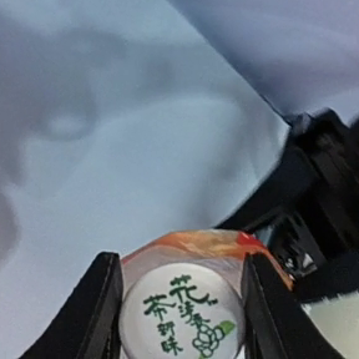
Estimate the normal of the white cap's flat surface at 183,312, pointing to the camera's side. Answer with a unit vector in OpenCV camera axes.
x=0.07, y=-0.44, z=-0.89
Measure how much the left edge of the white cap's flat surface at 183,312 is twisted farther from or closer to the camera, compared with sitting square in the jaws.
4° closer
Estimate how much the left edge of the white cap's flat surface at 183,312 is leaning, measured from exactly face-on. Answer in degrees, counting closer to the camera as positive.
4
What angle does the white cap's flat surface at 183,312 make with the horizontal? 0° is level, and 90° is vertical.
33°
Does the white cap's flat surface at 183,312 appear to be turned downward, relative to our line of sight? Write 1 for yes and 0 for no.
0
